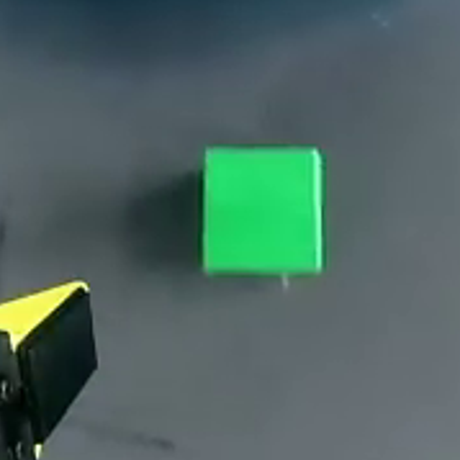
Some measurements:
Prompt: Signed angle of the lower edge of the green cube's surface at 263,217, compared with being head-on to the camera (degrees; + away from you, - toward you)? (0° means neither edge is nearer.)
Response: -3

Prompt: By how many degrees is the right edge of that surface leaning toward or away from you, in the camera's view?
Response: 2° toward

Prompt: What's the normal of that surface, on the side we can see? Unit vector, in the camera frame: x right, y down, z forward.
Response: [-0.09, -0.03, -1.00]

